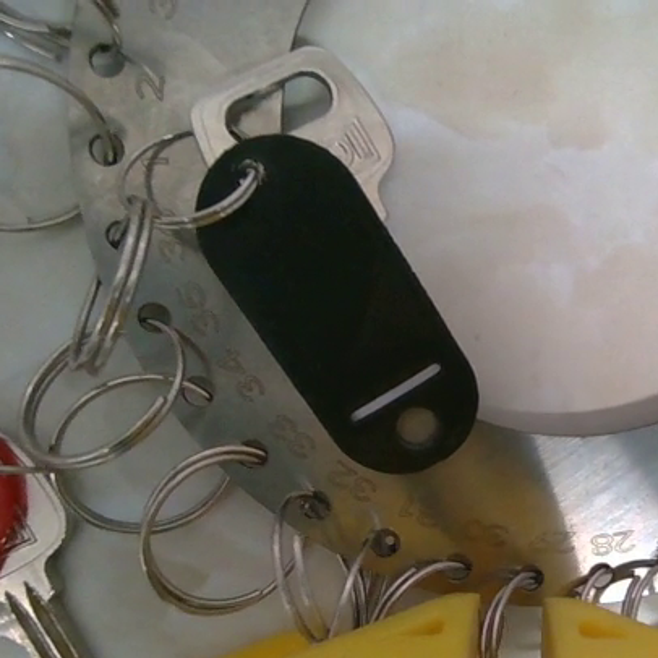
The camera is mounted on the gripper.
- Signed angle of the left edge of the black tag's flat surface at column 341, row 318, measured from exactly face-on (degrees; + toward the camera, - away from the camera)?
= -7
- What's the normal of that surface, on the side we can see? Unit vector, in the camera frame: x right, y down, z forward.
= [-0.14, 0.15, -0.98]
